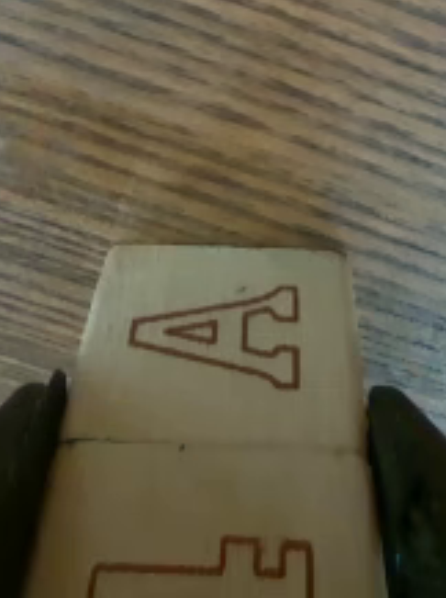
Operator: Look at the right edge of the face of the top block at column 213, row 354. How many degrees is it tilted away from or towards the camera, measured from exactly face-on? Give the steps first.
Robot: Normal (right, down, forward): (0.00, -0.76, -0.65)
Result: 0 deg.
